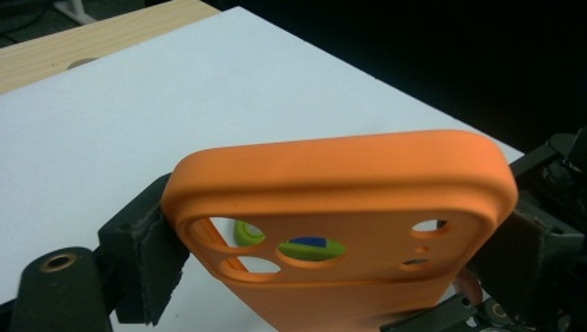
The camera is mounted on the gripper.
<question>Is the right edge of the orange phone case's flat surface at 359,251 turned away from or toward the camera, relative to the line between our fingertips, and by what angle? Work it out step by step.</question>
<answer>Normal (right, down, forward): x=-0.06, y=0.75, z=-0.66
Line between the fingertips: x=1.00, y=0.00, z=0.00
Result: Toward by 3 deg.</answer>
